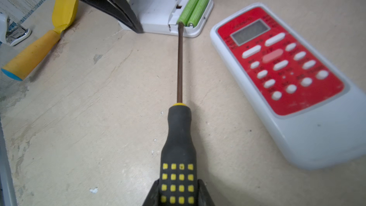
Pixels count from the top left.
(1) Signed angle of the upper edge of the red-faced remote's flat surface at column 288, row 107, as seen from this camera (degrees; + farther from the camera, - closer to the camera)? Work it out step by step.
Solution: Normal (right, down, forward): [-0.29, -0.41, -0.87]
Result: 23
